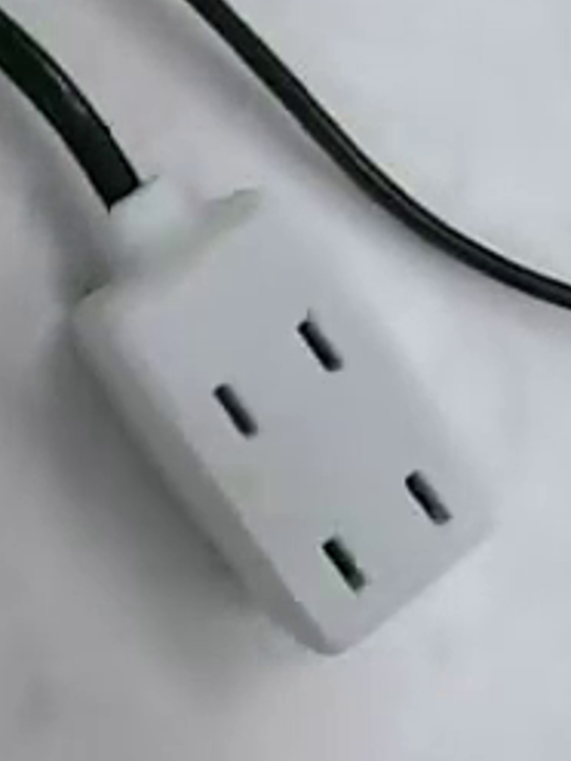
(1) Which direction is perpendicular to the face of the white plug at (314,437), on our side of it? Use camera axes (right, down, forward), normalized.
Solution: [0.36, 0.18, -0.92]
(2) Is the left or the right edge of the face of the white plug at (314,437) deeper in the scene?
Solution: The right edge
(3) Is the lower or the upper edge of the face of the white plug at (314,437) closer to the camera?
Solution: The upper edge
